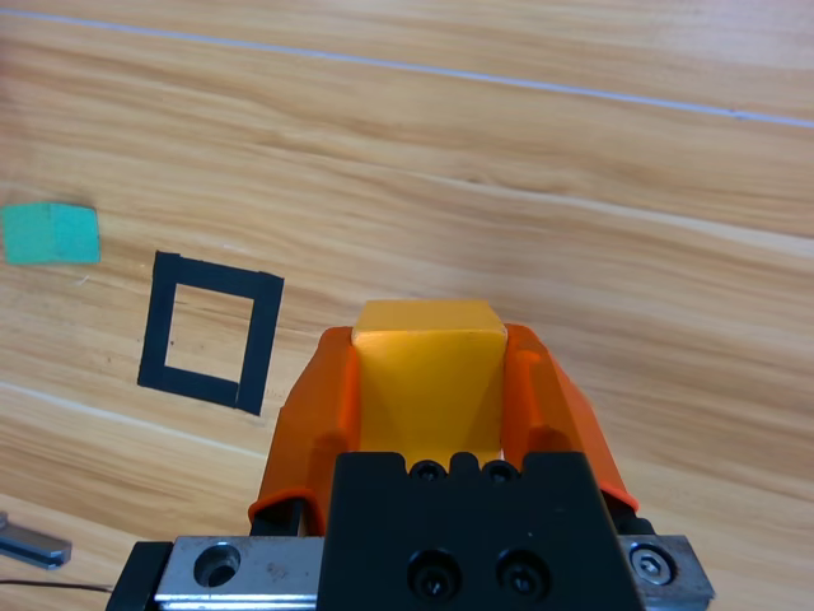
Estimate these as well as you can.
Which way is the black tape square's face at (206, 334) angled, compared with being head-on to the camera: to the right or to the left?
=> left
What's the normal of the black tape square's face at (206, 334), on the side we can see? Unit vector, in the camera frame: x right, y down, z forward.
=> x=-0.16, y=0.05, z=-0.99
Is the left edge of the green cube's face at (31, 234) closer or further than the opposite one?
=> further
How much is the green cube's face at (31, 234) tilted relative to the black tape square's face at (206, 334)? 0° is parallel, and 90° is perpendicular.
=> 0°
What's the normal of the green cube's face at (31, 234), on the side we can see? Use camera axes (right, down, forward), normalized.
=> x=-0.16, y=0.05, z=-0.99
